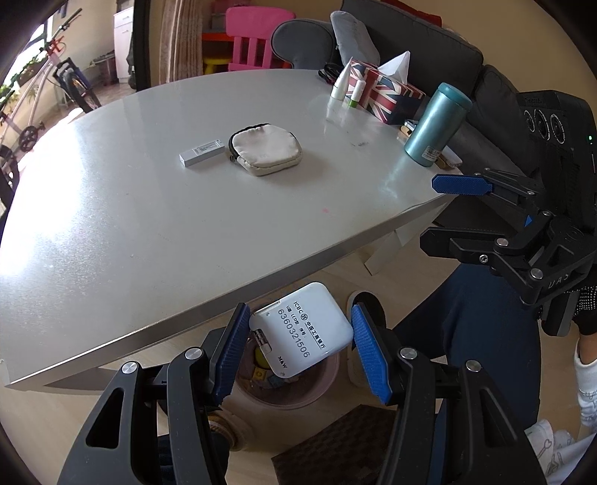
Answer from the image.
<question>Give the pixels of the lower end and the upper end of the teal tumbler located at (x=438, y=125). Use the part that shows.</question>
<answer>(x=416, y=161) and (x=458, y=89)</answer>
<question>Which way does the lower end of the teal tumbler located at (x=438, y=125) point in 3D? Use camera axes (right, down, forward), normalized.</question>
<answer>(-0.17, 0.53, 0.83)</answer>
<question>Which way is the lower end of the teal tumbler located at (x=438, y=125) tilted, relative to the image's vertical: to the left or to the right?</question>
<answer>To the left.</answer>
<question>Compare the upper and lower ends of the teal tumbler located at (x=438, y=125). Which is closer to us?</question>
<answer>The upper end.</answer>
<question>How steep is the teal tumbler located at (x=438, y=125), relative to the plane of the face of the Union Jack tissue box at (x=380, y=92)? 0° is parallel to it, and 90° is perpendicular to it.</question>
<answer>1 degree.</answer>
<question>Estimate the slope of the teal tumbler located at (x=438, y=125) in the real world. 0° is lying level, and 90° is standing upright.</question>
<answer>88 degrees.</answer>
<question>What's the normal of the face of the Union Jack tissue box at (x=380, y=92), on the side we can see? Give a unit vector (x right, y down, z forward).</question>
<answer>(-0.81, 0.39, -0.43)</answer>
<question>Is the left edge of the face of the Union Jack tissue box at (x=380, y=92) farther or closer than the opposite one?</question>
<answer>Farther.</answer>
